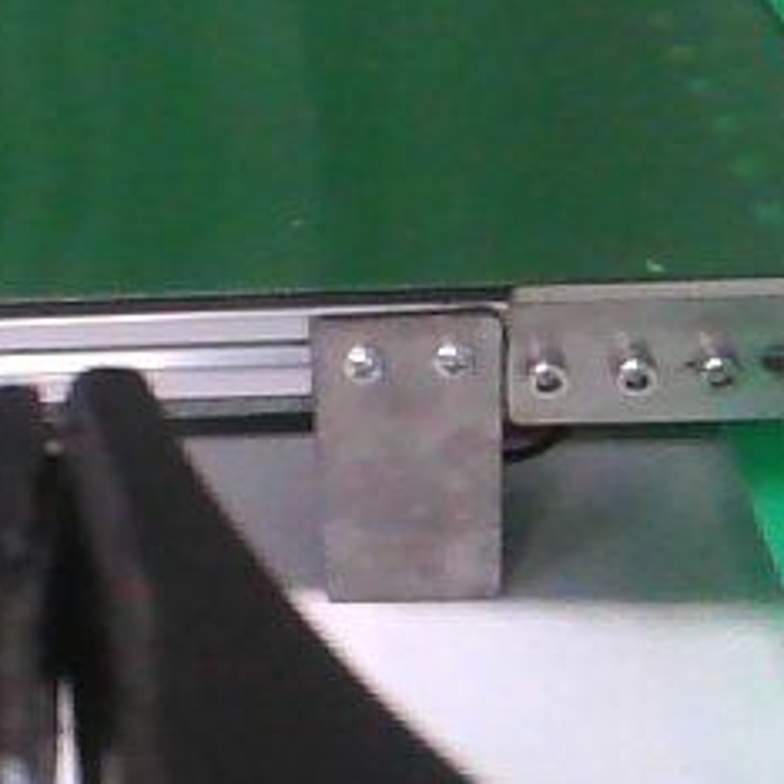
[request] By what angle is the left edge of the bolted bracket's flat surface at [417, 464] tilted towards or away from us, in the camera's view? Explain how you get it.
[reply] Normal (right, down, forward): x=0.09, y=0.65, z=-0.75
Result: Towards by 8 degrees
